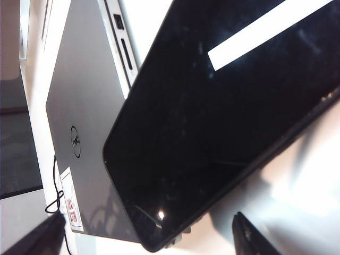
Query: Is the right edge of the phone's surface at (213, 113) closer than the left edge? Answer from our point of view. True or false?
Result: True.
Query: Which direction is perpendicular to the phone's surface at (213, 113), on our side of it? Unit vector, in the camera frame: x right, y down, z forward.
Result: [-0.75, 0.08, -0.66]
